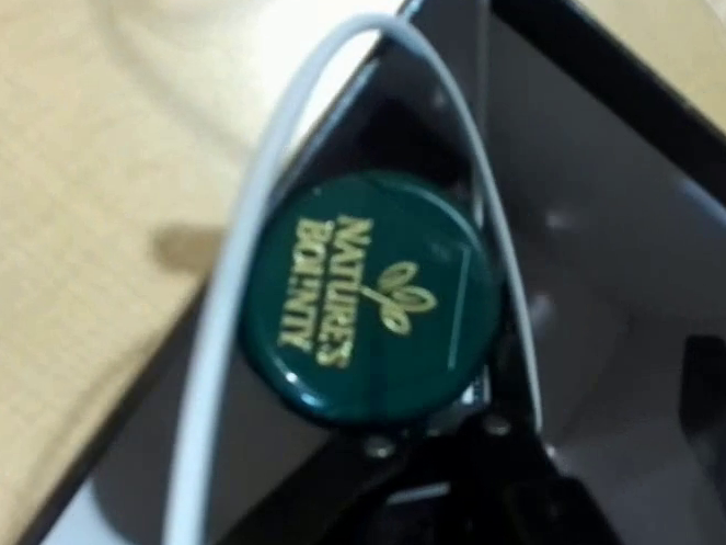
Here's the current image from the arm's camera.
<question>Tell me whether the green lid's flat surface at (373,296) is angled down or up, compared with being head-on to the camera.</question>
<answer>up</answer>
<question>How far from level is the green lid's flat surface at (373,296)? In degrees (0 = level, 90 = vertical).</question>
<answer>18°</answer>
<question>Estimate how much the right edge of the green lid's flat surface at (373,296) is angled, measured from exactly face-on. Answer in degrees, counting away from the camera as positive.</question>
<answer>3</answer>
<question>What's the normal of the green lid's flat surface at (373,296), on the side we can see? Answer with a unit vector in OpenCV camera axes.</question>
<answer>(0.04, -0.31, -0.95)</answer>
